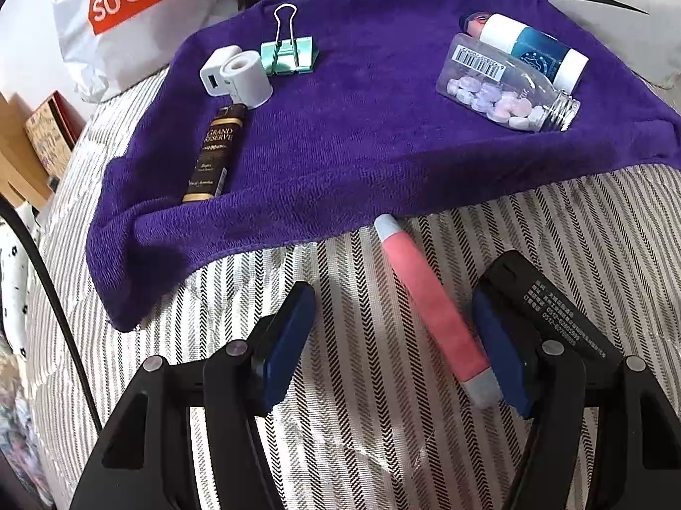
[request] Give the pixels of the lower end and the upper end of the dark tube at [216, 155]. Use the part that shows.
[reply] [198, 209] and [237, 102]
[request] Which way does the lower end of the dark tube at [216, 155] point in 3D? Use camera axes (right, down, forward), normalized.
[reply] [-0.03, 0.93, -0.37]
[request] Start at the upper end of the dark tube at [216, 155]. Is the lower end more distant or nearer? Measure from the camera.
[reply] nearer
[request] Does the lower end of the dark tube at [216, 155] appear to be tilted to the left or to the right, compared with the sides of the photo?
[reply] left
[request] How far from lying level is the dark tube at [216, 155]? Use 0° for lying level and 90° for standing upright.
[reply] 1°
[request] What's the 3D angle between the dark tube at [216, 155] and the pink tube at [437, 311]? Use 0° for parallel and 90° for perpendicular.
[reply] 25°
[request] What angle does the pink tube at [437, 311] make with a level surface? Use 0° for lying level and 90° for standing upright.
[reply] 2°
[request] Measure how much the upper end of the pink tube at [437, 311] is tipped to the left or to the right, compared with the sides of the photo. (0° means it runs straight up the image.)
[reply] left by 31°
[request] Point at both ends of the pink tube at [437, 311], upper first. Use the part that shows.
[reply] [381, 215] and [494, 406]
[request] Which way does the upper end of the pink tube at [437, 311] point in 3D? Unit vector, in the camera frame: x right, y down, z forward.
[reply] [-0.39, -0.83, 0.39]
